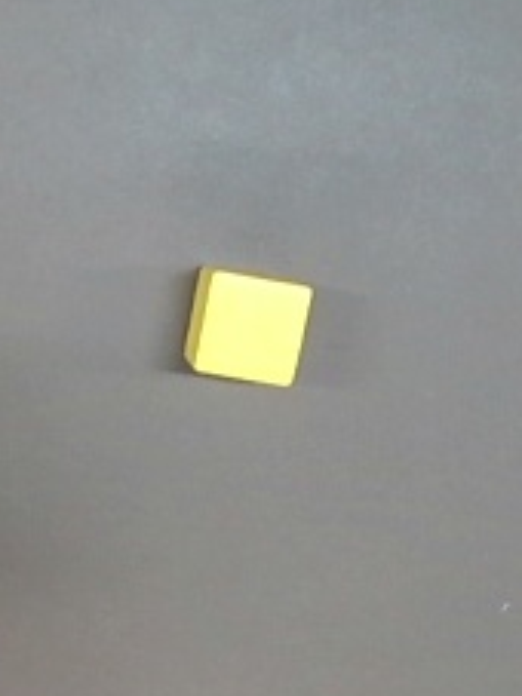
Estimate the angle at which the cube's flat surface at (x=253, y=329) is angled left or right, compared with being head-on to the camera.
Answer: right by 7°
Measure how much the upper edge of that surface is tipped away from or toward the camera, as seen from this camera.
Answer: toward by 6°
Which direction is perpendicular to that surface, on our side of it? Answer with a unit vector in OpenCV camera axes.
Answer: (0.13, 0.11, -0.98)
